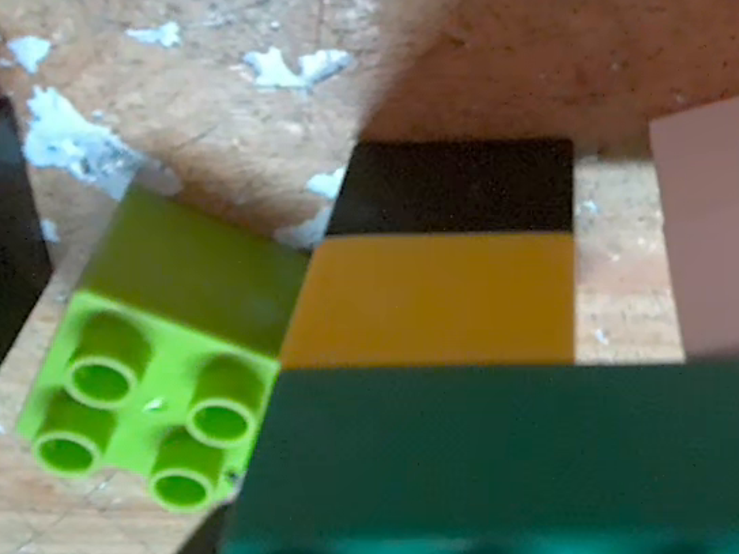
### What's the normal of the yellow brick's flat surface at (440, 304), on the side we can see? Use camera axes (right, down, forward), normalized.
[-0.13, -0.73, -0.67]

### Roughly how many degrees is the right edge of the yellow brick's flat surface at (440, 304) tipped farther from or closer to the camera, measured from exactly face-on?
7° closer.

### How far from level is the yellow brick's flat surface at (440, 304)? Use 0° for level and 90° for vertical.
88°.

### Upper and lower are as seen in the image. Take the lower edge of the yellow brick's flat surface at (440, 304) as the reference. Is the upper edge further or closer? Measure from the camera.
Further.

